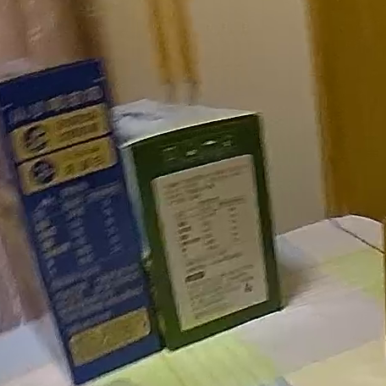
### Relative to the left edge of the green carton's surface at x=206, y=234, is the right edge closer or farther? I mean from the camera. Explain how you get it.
Normal (right, down, forward): x=0.41, y=0.18, z=-0.90
Result: farther

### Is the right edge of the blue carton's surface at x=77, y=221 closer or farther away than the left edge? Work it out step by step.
Normal (right, down, forward): x=0.44, y=0.17, z=-0.88
Result: farther away

